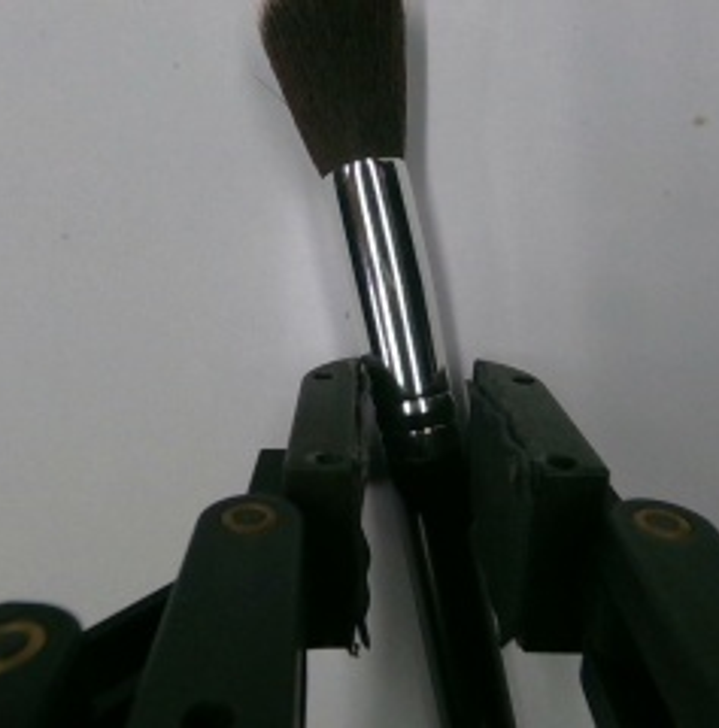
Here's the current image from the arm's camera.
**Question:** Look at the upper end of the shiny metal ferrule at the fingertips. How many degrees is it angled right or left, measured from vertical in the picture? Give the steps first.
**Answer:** Ends: upper <367, 158>; lower <424, 438>
Result: Left by 11 degrees.

